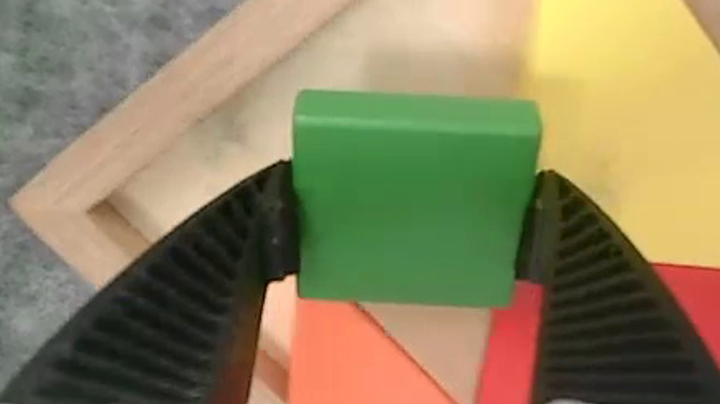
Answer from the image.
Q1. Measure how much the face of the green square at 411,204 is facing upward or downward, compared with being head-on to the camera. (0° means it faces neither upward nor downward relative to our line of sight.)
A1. Down by 36°.

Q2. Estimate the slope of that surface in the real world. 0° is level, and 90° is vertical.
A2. 9°.

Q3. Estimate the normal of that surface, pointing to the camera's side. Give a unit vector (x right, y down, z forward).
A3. (-0.06, 0.58, -0.81)

